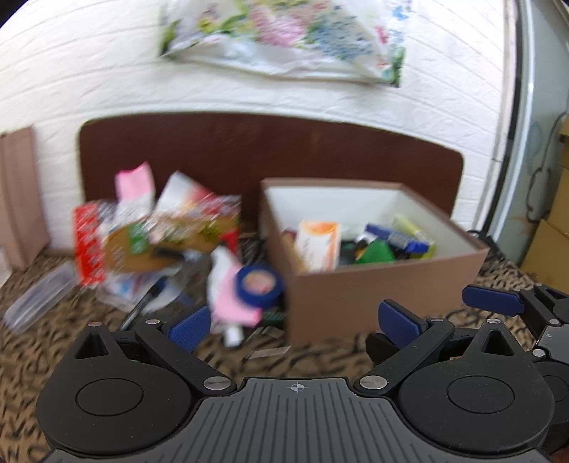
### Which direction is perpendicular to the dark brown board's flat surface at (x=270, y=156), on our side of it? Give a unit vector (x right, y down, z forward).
(0.21, 0.40, -0.89)

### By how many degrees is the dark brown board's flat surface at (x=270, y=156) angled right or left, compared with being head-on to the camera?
9° right.

